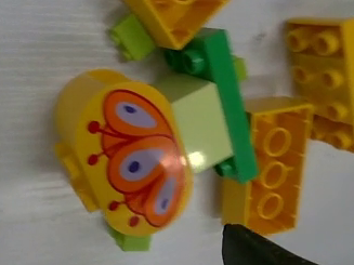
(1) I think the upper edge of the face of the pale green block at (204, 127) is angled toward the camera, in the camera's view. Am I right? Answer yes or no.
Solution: yes
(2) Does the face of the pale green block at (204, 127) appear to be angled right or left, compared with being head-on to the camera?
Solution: right
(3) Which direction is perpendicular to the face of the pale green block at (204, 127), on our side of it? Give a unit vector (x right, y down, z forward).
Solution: [0.45, 0.26, -0.85]
